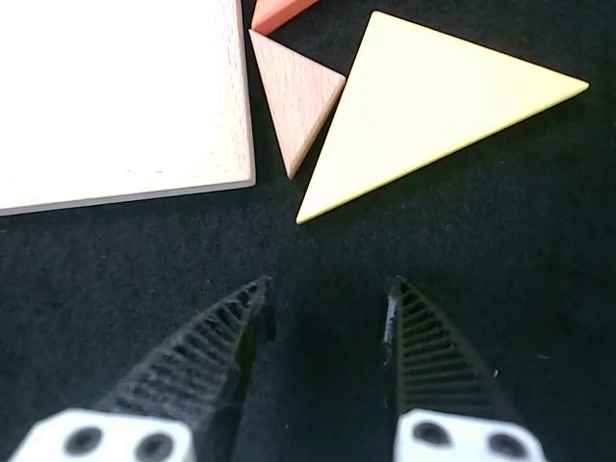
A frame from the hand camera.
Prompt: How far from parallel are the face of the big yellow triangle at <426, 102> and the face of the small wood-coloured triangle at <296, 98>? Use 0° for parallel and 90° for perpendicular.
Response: 4 degrees

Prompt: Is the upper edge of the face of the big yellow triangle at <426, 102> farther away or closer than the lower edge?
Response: farther away

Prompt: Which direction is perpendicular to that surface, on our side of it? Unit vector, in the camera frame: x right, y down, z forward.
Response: [-0.04, -0.12, -0.99]

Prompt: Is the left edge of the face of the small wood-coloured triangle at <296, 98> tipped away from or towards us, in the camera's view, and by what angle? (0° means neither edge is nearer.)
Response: away by 3 degrees

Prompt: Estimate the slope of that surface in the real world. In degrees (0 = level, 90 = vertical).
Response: 1 degree

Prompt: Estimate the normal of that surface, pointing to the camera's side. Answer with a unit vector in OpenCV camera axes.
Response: [-0.02, -0.05, -1.00]

